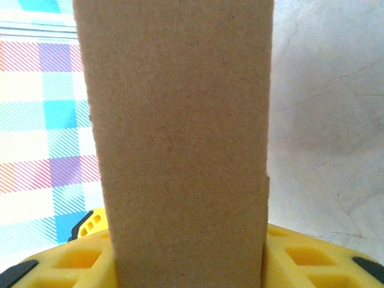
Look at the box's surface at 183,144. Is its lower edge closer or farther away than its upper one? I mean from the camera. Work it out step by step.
Normal (right, down, forward): x=0.02, y=0.26, z=-0.97
Result: Farther away
